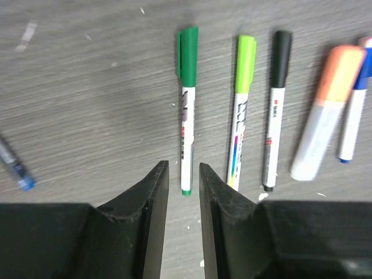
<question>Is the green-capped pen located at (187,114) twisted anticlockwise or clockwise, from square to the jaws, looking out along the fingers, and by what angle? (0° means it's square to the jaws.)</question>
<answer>1 degree anticlockwise</answer>
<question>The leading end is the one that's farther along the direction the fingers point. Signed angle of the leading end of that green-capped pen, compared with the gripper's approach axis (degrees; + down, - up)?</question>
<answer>-62</answer>
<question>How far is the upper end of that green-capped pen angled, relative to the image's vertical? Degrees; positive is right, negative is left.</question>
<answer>0</answer>
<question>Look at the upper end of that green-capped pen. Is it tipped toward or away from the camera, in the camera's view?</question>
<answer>toward the camera</answer>
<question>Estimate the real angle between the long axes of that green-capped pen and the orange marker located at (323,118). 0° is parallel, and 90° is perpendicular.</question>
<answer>6 degrees</answer>
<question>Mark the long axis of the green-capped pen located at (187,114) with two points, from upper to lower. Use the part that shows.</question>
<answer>(188,26) and (187,195)</answer>
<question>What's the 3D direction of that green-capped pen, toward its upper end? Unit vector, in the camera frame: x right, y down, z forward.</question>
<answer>[0.00, -0.93, -0.37]</answer>
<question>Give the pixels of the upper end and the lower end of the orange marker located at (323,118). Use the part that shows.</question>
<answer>(350,45) and (300,181)</answer>
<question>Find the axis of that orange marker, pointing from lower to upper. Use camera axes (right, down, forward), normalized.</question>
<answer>[0.10, -0.91, -0.41]</answer>
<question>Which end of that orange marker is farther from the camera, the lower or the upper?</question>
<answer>the lower end</answer>
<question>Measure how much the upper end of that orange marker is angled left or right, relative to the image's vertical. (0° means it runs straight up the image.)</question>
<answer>20 degrees right</answer>
